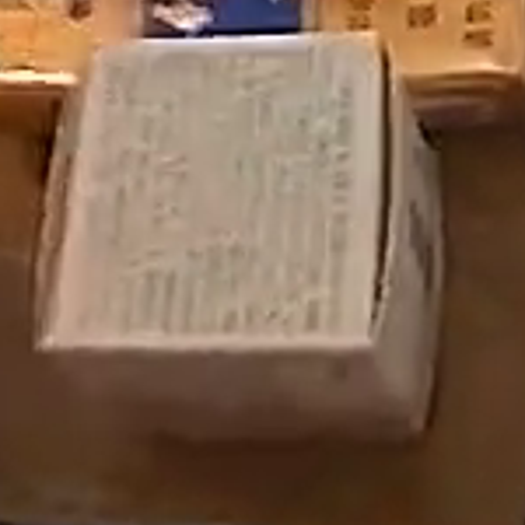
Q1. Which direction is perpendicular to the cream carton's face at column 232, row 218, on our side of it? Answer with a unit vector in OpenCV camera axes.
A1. x=-0.18, y=-0.33, z=-0.93

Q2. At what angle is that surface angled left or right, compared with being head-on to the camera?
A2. Left by 12°

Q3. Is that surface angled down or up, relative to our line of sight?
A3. Up

